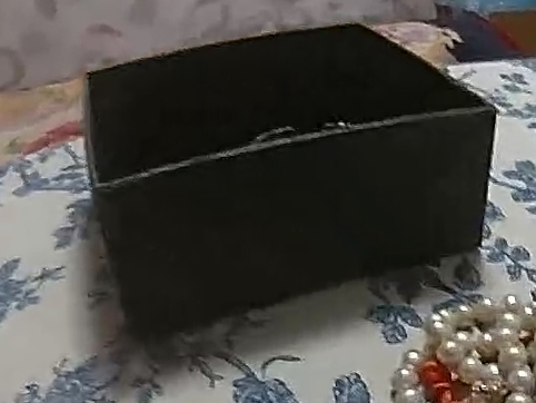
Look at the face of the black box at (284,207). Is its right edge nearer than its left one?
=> No.
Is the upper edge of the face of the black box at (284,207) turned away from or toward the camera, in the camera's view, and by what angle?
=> 29° toward.
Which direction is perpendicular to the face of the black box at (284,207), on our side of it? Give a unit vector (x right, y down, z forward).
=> [0.27, 0.45, -0.85]
